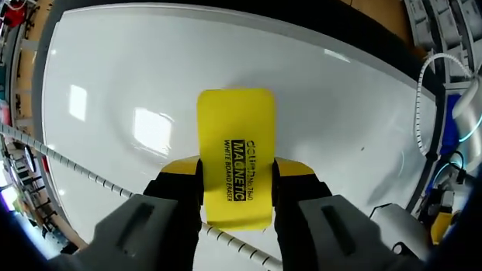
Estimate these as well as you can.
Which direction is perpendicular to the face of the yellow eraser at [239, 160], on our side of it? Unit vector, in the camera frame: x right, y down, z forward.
[0.04, 0.17, -0.99]

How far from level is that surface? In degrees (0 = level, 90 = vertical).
4°

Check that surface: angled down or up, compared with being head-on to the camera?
down

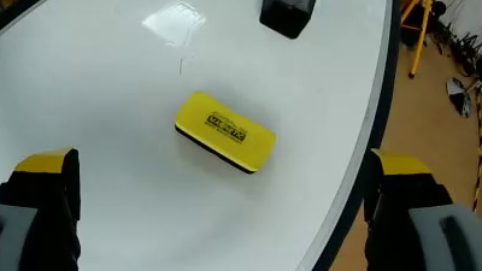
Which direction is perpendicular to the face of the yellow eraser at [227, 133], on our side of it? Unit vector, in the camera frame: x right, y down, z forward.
[0.14, -0.31, -0.94]

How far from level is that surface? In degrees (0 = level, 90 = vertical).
3°

